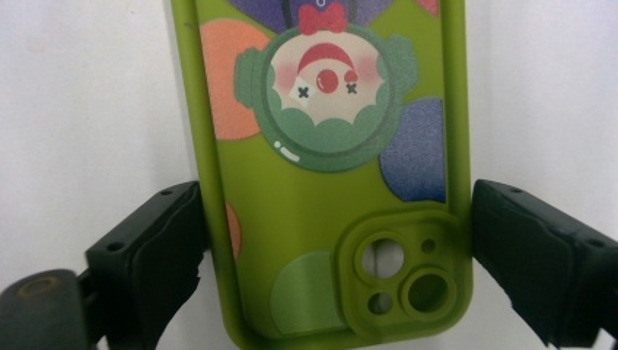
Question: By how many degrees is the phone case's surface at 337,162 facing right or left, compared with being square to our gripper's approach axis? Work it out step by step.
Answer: Normal (right, down, forward): (0.06, 0.14, -0.99)
Fingers: (-0.01, -0.31, 0.95)
Result: 3 deg right

